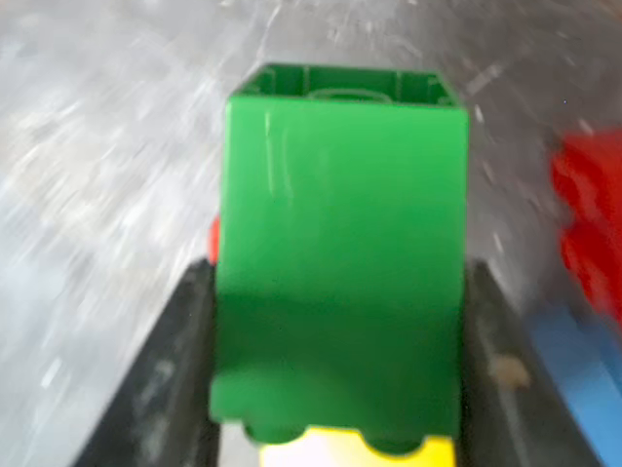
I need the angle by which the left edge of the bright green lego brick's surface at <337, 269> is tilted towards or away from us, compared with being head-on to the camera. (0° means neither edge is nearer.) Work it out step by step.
Normal (right, down, forward): [-0.08, 0.33, -0.94]
Result: 2° away from us
